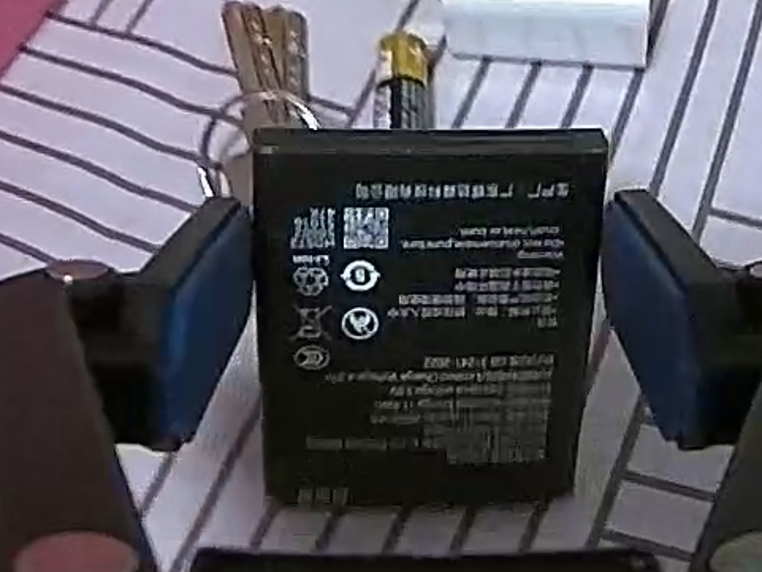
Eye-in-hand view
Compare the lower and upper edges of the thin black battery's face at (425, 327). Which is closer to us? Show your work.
Normal (right, down, forward): [-0.03, 0.47, -0.88]
Result: upper
